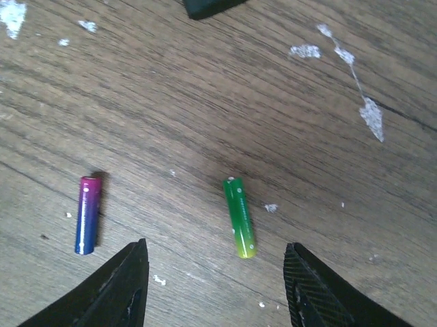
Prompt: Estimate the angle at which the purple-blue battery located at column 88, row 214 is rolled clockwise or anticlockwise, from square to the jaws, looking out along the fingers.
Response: clockwise by 8°

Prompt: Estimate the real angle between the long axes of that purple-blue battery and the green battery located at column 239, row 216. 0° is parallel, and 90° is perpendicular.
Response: 19°

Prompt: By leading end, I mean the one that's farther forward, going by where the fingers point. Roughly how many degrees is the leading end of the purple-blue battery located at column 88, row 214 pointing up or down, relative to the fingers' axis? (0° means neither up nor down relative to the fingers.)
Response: up by 71°

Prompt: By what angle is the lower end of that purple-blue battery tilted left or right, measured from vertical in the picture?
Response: left by 5°

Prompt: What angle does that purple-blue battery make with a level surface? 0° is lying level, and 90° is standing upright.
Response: 0°

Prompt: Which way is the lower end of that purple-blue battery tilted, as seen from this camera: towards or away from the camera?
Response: away from the camera

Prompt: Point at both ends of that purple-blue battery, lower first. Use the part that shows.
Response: column 85, row 254 and column 91, row 177

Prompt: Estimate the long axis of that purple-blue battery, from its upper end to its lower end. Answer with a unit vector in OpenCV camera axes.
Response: (-0.13, 0.99, 0.10)

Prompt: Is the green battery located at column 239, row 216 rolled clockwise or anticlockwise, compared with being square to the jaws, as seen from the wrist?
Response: anticlockwise

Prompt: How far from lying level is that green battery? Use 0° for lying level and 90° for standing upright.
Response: 1°

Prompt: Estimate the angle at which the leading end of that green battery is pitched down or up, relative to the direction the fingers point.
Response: up by 69°

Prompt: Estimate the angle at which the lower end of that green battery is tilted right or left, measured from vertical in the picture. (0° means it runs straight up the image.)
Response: right by 11°

